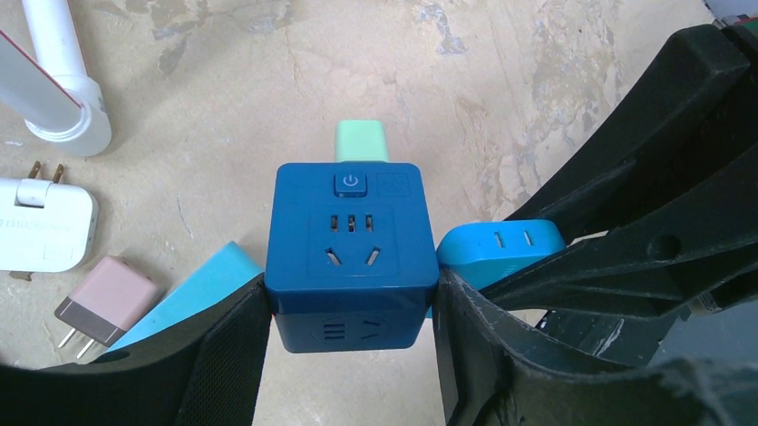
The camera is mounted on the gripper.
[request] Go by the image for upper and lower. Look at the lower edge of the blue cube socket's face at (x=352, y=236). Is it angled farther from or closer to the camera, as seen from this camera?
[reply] closer
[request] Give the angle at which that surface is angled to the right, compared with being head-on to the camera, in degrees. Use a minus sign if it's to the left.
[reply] 1
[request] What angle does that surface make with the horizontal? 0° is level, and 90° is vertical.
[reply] 33°
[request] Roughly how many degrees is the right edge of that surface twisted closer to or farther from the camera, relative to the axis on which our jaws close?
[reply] 3° farther
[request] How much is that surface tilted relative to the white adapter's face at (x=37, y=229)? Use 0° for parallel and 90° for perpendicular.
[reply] 36°
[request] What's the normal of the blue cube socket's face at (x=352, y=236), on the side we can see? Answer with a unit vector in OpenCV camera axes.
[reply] [0.07, -0.63, -0.78]
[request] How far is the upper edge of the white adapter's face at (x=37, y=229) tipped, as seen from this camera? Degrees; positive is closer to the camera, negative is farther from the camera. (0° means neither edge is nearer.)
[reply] -5
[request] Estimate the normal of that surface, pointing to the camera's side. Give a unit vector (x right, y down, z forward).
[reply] [0.40, -0.12, -0.91]
